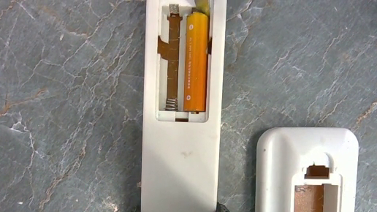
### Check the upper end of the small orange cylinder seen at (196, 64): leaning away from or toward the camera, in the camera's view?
Away.

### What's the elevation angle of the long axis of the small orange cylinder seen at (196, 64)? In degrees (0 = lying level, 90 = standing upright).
0 degrees.

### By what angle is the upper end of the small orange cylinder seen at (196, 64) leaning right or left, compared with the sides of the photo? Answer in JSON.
{"direction": "right", "degrees": 4}

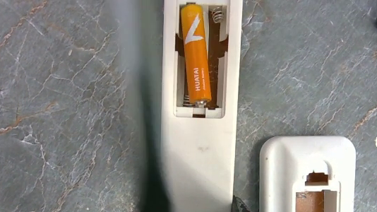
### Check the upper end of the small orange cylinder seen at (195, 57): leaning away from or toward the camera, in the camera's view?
Away.

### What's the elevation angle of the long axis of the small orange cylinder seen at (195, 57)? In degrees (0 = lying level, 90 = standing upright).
4 degrees.

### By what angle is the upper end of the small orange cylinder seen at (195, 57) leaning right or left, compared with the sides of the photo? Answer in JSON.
{"direction": "left", "degrees": 6}

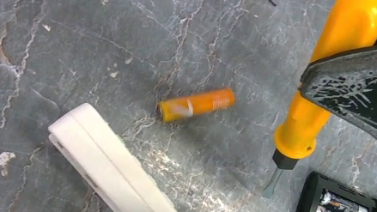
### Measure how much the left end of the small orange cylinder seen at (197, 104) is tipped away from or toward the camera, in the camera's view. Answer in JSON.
{"direction": "toward", "degrees": 24}

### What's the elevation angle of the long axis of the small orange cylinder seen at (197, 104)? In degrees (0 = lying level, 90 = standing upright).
3 degrees.

